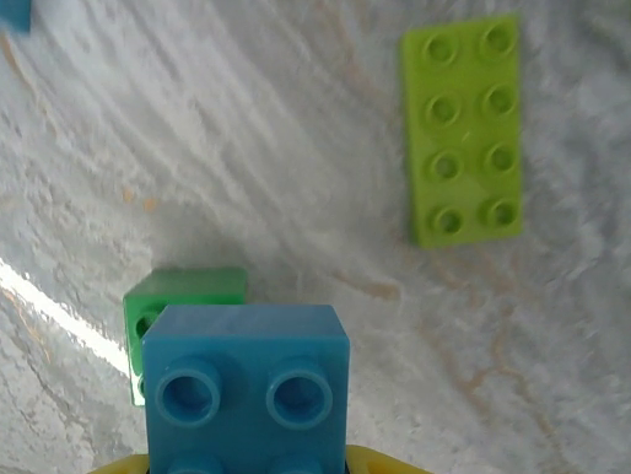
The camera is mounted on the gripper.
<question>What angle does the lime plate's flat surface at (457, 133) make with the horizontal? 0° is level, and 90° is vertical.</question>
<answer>6°</answer>
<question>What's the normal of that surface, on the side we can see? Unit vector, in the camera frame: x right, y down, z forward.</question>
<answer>(0.02, 0.11, -0.99)</answer>
